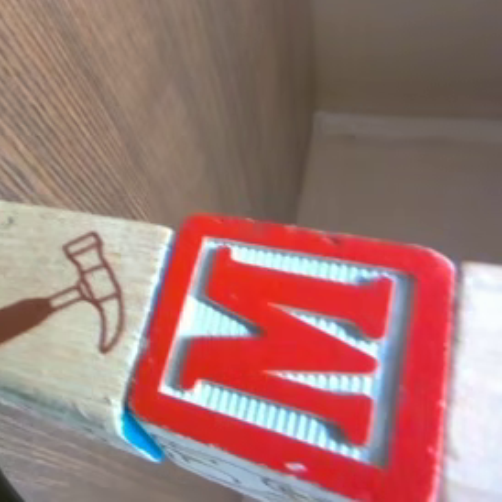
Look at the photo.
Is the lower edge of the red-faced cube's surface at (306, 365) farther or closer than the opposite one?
Closer.
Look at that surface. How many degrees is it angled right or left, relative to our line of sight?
0°.
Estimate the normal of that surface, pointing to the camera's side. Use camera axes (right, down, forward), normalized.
[-0.07, -0.39, -0.92]
